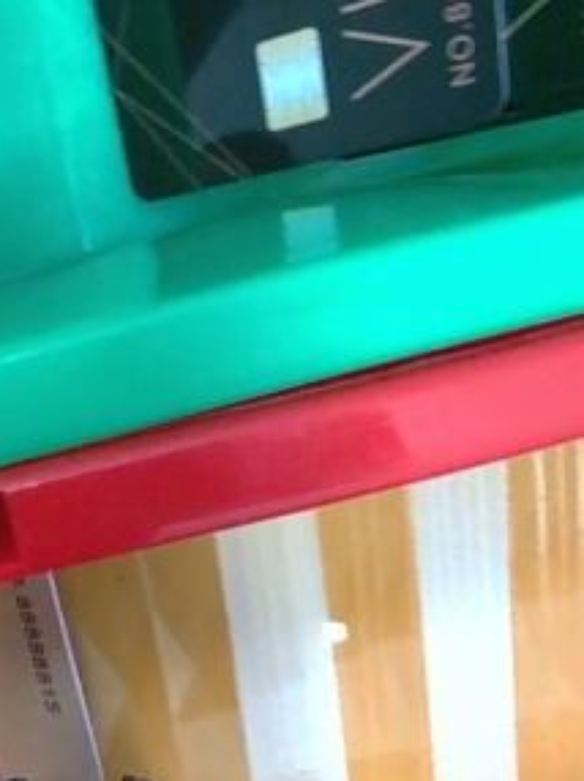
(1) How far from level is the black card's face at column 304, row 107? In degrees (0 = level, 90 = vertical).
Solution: 37°
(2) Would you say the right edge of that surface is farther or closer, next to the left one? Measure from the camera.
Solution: closer
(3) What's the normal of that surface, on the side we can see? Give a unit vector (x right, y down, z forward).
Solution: (-0.32, 0.26, -0.91)
